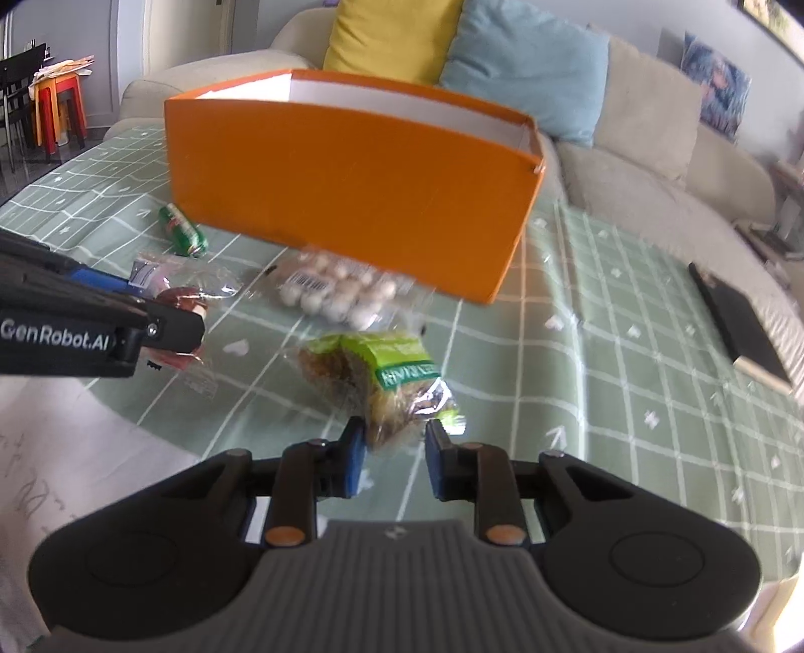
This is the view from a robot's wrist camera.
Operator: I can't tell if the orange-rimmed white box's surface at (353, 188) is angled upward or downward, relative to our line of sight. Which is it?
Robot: Downward.
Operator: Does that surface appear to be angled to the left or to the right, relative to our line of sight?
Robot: To the left.
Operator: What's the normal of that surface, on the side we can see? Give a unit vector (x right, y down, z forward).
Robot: (-0.28, 0.64, -0.72)
